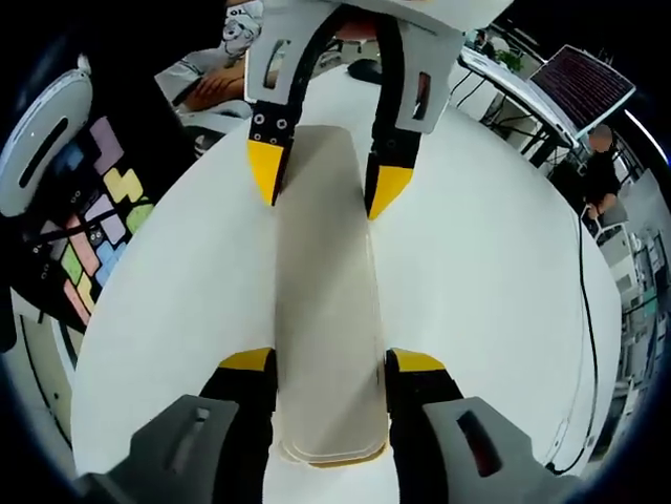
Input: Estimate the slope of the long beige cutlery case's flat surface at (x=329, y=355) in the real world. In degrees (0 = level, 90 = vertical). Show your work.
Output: Normal (right, down, forward): (0.07, -0.48, -0.87)
Up: (0.13, -0.40, -0.91)
Result: 6 degrees
